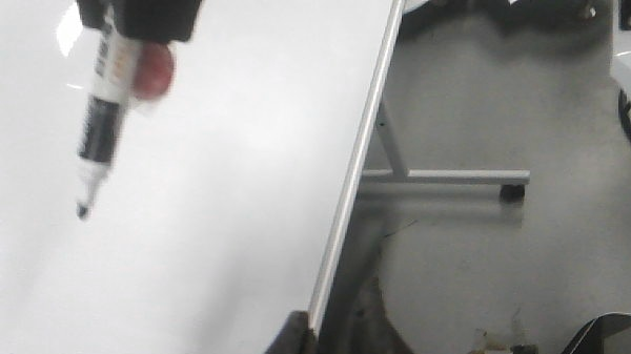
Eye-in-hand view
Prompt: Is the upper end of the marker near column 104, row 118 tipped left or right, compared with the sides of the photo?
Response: Right

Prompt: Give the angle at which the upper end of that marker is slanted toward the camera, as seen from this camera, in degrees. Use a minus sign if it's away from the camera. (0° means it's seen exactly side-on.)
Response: 18

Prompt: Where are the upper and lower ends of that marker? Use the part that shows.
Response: column 127, row 13 and column 82, row 219

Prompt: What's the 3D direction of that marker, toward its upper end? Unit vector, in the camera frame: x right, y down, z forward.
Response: (0.35, -0.89, -0.29)

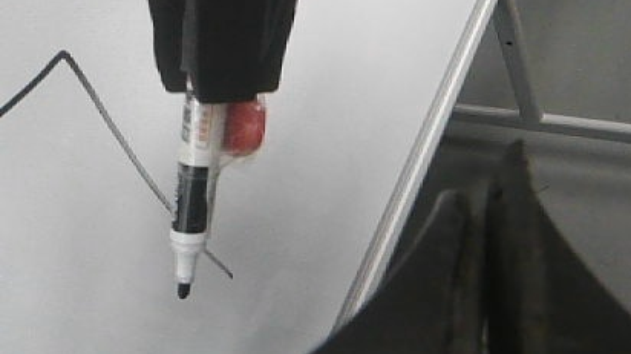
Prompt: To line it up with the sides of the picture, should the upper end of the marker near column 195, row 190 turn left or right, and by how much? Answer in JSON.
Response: {"turn": "left", "degrees": 7}

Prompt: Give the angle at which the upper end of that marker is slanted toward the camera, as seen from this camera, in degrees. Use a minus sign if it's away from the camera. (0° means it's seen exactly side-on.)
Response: 22

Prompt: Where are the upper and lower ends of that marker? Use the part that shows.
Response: column 207, row 88 and column 181, row 298

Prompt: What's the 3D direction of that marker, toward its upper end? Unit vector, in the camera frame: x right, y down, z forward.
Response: (0.12, -0.93, -0.34)

